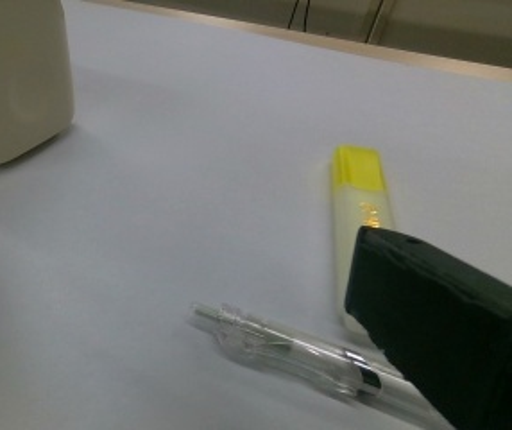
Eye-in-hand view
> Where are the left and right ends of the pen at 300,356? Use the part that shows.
189,312 and 448,414
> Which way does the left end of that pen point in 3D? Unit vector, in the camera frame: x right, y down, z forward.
(-0.95, -0.26, 0.15)
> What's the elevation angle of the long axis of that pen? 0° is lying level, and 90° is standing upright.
5°
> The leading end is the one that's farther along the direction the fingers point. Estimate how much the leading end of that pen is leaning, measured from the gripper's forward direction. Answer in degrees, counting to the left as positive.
60
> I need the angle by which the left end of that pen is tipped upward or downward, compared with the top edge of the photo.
22° up
